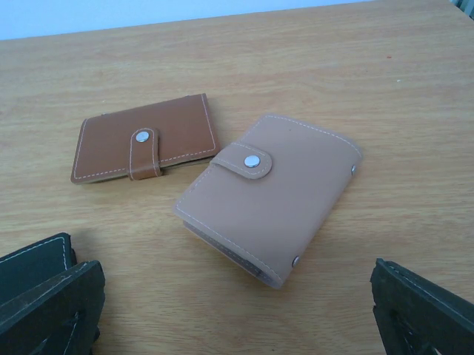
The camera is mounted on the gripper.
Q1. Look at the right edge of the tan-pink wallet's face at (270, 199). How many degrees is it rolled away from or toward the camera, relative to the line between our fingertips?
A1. Toward by 6 deg

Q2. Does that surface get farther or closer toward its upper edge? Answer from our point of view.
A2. Farther

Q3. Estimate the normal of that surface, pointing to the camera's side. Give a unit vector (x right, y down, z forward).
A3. (-0.11, -0.63, -0.77)

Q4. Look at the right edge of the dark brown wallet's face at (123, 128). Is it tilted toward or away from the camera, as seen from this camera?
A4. Toward

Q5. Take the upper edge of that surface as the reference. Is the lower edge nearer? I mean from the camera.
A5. Yes

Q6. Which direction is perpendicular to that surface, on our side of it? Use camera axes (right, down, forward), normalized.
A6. (-0.11, -0.63, -0.77)

